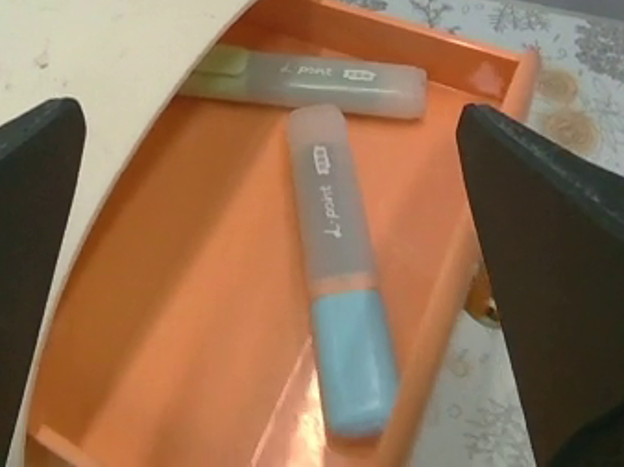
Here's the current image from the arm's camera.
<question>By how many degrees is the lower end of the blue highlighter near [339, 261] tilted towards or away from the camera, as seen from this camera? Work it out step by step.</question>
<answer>Ends: lower [365, 438]; upper [316, 105]
Axis, upper to lower (right, down, forward): x=0.11, y=0.86, z=-0.50
Result: towards by 29°</answer>
